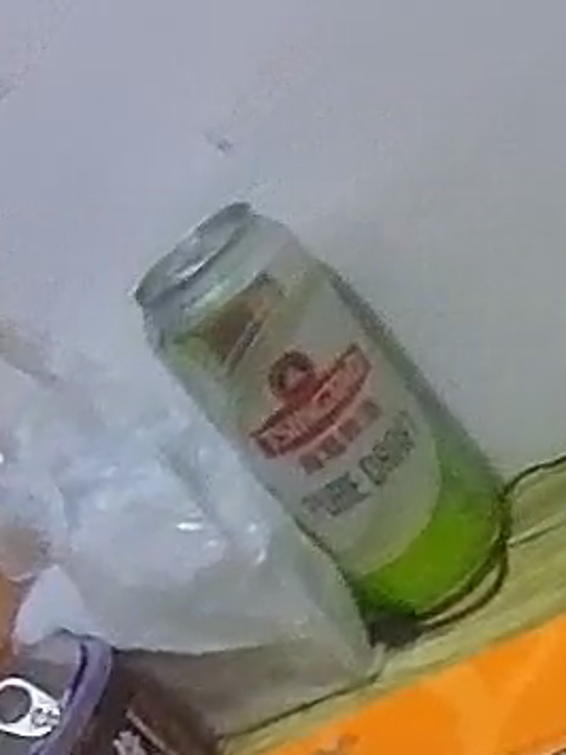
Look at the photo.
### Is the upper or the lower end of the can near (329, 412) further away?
the lower end

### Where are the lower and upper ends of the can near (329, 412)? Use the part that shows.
(479, 584) and (184, 237)

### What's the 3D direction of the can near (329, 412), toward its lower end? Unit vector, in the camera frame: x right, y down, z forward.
[0.63, 0.71, 0.31]

